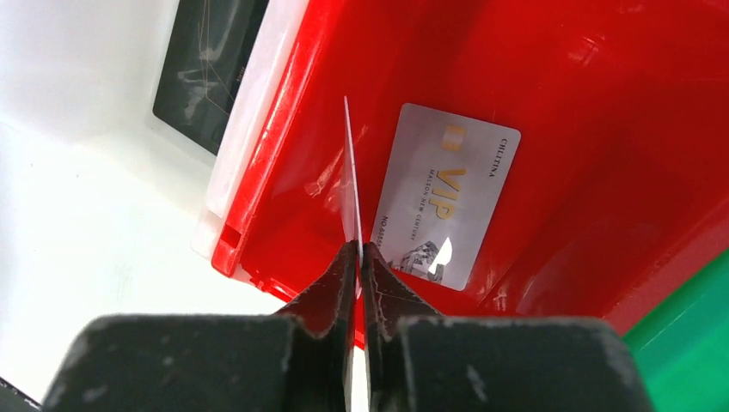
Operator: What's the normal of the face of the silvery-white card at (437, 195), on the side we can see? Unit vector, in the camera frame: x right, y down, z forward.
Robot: x=-0.29, y=0.30, z=-0.91
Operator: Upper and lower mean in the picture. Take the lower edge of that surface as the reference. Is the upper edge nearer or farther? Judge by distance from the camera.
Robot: Nearer.
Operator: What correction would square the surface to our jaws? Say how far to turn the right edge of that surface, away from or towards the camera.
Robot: Turn it away from the camera by 17 degrees.
